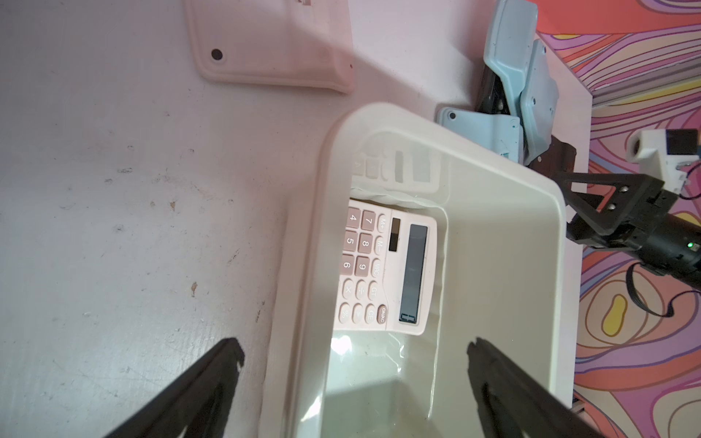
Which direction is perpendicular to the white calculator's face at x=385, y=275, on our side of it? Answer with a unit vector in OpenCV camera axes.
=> (0.46, 0.03, -0.89)
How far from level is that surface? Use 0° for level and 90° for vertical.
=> 3 degrees
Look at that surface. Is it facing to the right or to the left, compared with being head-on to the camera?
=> right
